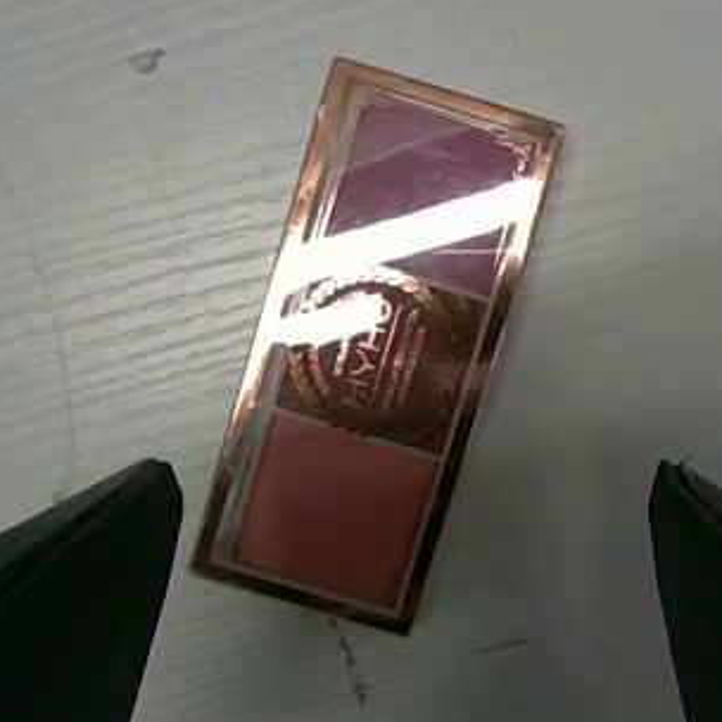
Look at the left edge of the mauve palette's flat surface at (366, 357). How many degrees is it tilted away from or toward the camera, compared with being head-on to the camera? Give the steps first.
Normal (right, down, forward): x=-0.11, y=0.06, z=-0.99
Result: Away from the camera by 6°.
